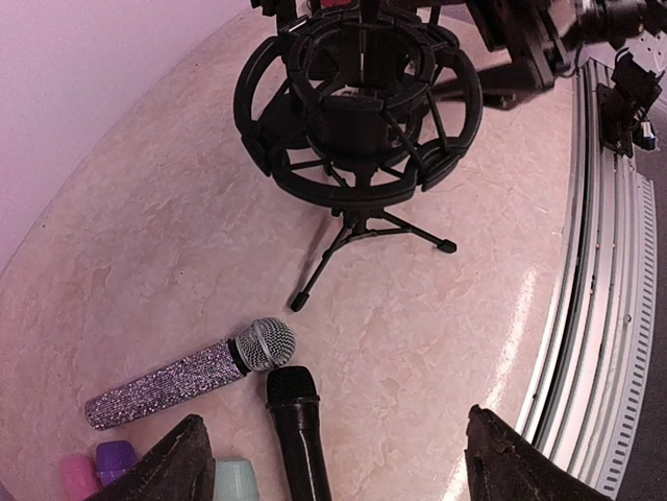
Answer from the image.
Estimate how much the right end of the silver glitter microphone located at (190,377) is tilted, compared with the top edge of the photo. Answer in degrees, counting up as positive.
23

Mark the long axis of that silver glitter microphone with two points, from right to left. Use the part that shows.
(292,331) and (87,419)

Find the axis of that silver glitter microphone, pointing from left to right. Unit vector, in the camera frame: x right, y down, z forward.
x=0.90, y=-0.42, z=0.10

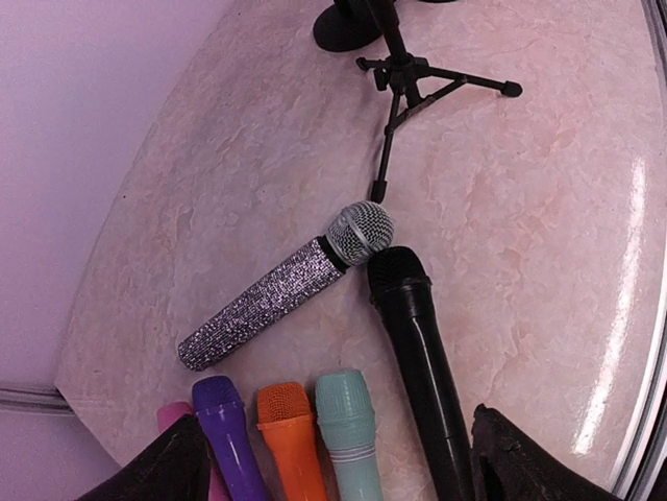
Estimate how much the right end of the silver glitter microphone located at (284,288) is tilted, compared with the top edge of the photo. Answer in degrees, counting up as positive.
37

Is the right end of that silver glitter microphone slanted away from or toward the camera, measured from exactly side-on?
toward the camera

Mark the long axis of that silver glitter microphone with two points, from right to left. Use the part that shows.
(386,212) and (183,363)

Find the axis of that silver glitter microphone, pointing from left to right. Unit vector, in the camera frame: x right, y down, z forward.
x=0.79, y=-0.58, z=-0.20

